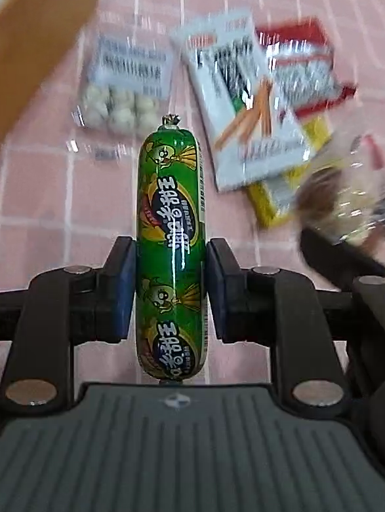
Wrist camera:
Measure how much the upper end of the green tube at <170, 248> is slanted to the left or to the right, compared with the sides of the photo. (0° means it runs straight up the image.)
1° left.
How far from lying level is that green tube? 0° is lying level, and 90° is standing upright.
11°.
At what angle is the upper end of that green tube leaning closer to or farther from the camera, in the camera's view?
8° farther.
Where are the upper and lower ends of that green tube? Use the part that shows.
<167, 115> and <174, 380>
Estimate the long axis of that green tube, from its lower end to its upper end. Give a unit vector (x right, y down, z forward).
(-0.03, -0.99, 0.11)
